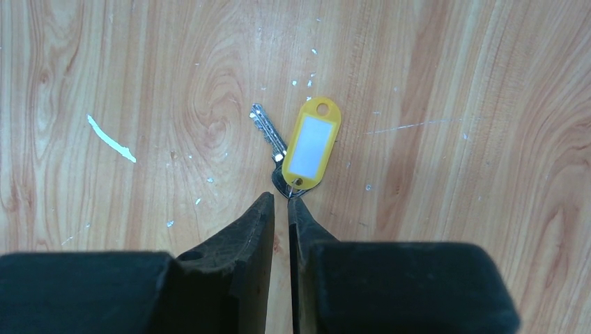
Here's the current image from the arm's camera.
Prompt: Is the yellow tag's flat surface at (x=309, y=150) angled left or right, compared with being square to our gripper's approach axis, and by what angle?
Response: Right by 2 degrees.

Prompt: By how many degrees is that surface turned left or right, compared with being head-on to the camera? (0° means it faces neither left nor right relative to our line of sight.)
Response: Right by 4 degrees.

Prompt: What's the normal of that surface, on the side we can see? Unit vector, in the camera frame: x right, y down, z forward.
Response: x=0.02, y=0.16, z=-0.99

